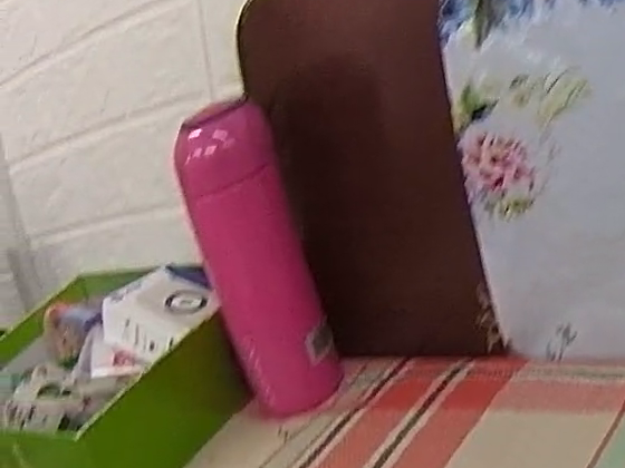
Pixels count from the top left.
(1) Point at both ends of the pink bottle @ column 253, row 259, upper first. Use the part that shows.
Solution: column 211, row 106 and column 308, row 409
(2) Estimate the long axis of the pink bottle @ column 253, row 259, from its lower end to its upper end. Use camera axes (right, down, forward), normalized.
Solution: (-0.32, -0.90, -0.30)
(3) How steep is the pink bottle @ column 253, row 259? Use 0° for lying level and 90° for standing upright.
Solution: 90 deg
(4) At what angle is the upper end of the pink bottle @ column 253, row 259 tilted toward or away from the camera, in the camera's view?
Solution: toward by 18 deg
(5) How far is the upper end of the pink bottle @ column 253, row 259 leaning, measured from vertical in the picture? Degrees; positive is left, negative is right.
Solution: 18
